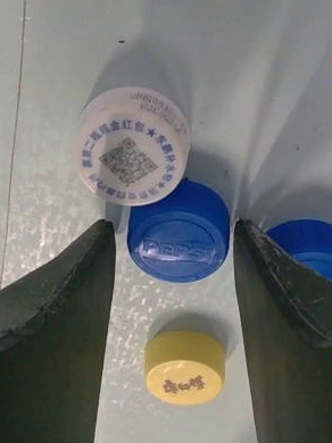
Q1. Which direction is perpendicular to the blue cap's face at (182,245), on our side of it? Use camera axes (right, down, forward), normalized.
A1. x=-0.04, y=0.55, z=-0.83

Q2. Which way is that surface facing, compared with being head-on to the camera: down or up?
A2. down

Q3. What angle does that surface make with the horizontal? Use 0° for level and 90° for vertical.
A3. 6 degrees

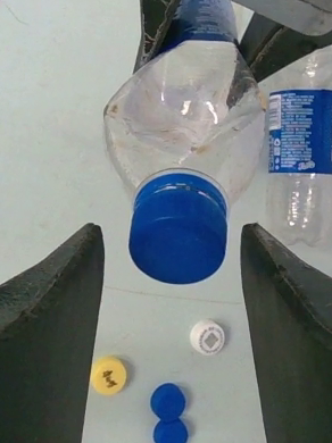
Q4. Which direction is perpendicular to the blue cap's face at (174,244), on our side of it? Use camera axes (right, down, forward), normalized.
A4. x=0.08, y=0.56, z=-0.82

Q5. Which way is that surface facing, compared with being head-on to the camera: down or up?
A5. down

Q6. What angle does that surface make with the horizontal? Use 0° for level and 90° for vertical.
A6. 32 degrees

